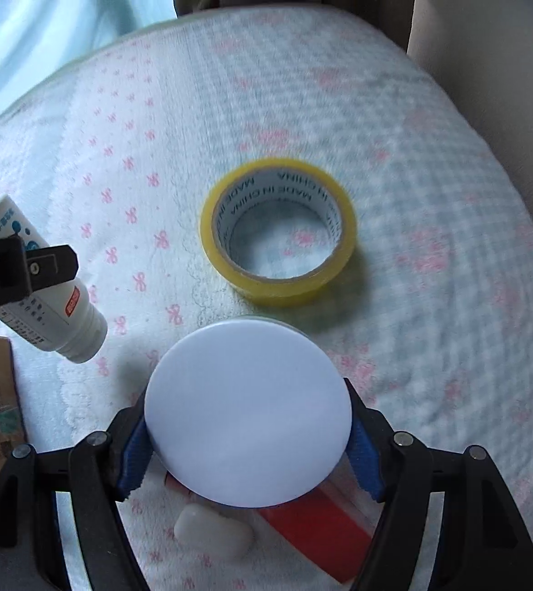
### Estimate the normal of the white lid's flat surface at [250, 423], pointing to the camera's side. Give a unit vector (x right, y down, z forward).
[0.02, -0.20, -0.98]

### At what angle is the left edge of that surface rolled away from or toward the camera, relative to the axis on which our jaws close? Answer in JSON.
{"direction": "away", "degrees": 3}

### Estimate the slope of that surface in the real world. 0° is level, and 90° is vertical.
4°

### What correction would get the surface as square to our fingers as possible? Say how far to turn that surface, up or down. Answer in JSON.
{"turn": "down", "degrees": 23}

